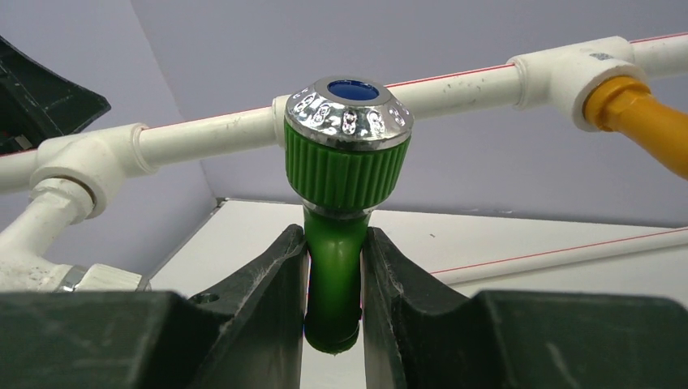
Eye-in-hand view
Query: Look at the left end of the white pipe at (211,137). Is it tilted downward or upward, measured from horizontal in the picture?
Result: down
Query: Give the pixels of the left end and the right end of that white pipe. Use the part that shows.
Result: (140,150) and (276,125)
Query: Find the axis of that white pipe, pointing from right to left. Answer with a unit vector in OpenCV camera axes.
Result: x=-0.98, y=0.16, z=0.07
